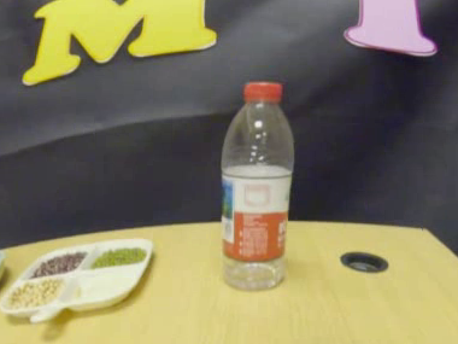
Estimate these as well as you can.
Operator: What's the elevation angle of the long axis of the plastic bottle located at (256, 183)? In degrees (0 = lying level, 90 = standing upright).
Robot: 85°
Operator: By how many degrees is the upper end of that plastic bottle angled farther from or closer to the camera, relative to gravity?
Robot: farther by 5°
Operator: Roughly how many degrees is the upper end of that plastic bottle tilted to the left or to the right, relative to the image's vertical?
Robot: right by 3°
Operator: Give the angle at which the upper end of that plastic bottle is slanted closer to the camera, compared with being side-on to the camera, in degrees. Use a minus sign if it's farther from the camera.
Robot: 7
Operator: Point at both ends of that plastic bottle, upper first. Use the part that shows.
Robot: (263, 82) and (253, 290)
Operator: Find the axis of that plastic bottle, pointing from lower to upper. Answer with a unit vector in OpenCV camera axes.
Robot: x=0.00, y=-1.00, z=-0.08
